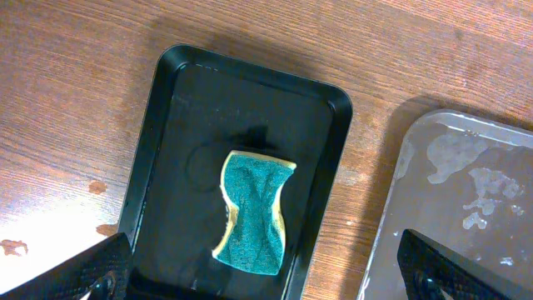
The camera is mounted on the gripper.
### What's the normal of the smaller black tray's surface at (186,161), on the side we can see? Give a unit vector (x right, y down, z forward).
(0.03, 0.05, -1.00)

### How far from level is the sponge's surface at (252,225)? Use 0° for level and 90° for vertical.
3°.

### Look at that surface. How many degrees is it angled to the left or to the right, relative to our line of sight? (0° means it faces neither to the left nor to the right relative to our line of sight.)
2° to the right.

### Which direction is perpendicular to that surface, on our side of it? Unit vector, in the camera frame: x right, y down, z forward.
(0.08, 0.04, -1.00)

